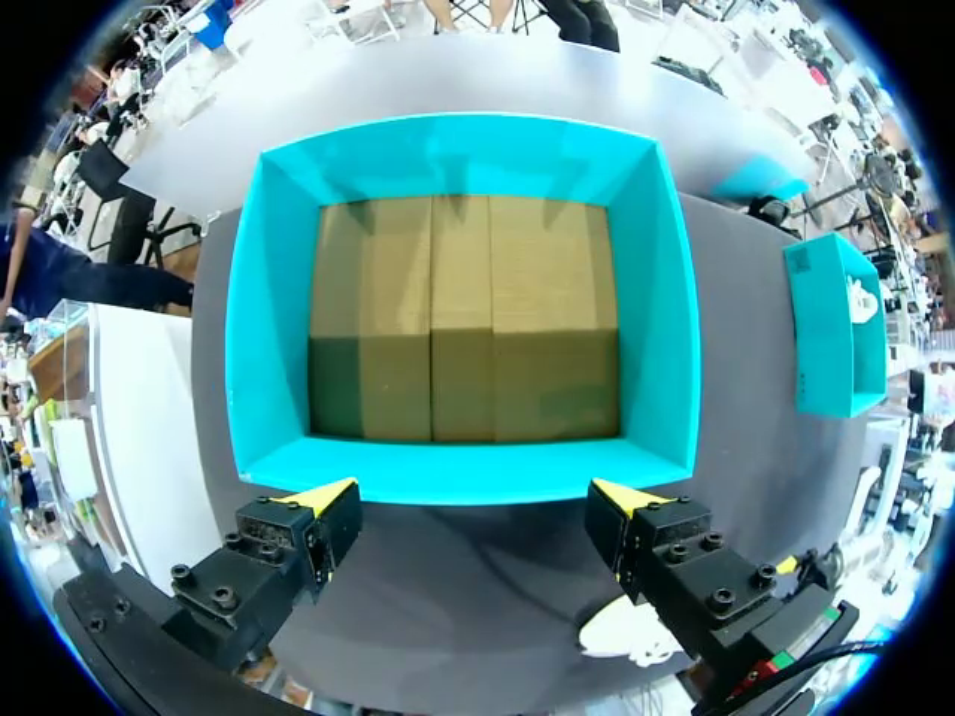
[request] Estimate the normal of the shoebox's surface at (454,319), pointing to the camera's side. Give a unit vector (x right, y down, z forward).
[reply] [0.02, -0.02, -1.00]
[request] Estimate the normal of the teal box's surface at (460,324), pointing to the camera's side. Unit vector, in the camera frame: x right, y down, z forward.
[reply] [0.02, -0.02, -1.00]
